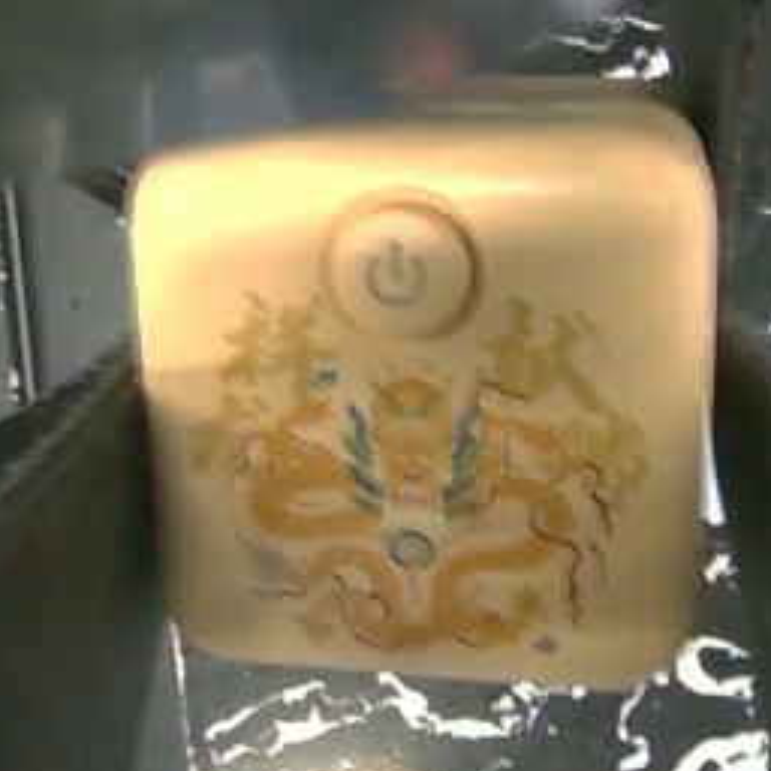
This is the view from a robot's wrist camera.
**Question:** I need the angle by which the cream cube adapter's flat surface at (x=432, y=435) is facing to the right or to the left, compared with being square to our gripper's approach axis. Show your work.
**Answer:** Normal (right, down, forward): x=-0.19, y=0.34, z=-0.92
Fingers: x=0.03, y=-0.86, z=0.50
Result: 9° left

